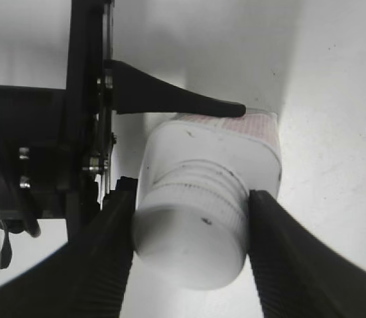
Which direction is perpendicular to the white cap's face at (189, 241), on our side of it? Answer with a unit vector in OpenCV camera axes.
[-0.24, 0.34, -0.91]

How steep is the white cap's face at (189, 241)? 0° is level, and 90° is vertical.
2°

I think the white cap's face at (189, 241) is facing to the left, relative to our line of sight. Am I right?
yes

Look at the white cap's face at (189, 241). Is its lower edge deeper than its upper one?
yes

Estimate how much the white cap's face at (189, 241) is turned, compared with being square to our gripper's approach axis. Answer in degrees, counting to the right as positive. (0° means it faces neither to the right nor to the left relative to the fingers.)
-13

